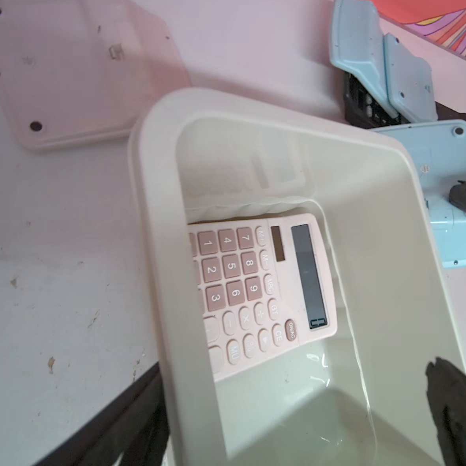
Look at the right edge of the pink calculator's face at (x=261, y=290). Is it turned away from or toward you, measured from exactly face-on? away from me
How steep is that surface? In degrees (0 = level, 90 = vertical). 8 degrees
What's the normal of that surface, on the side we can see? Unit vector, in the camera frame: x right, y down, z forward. (0.37, -0.17, -0.91)
